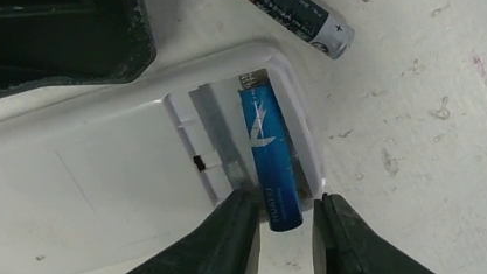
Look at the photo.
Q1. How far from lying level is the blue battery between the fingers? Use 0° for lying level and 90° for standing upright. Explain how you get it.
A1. Ends: upper (251,74); lower (289,229)
Axis, lower to upper (right, down, forward): x=-0.24, y=-0.95, z=-0.18
Up: x=-0.05, y=0.51, z=-0.86
Result: 19 degrees.

